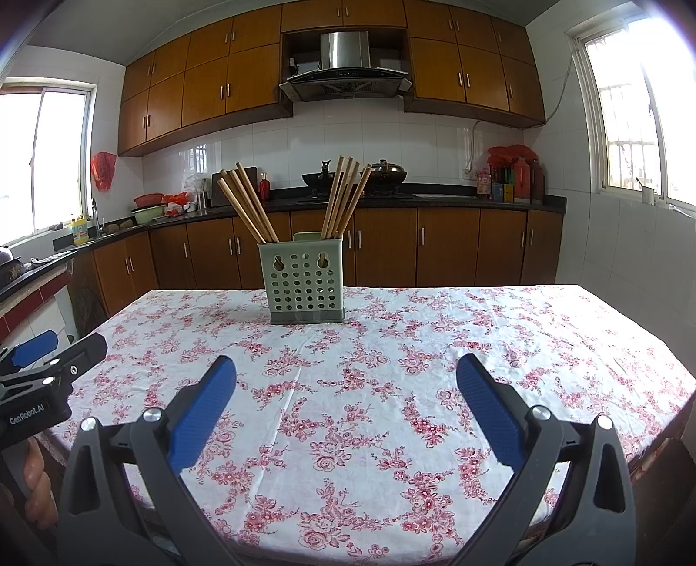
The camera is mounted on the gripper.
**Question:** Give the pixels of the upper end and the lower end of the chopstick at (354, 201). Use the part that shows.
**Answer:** (371, 165) and (337, 237)

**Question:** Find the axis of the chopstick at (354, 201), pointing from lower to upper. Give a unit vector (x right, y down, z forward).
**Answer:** x=0.38, y=-0.71, z=-0.60

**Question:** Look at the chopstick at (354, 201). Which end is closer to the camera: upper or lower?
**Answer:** The upper end.

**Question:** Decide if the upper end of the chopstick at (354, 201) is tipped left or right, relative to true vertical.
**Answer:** Right.

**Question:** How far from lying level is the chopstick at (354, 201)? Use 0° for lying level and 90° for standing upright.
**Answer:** 60 deg.

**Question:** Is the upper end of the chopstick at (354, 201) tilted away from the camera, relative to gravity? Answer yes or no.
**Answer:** No.

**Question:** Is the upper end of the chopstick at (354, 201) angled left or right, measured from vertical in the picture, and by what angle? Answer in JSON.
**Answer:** {"direction": "right", "degrees": 25}

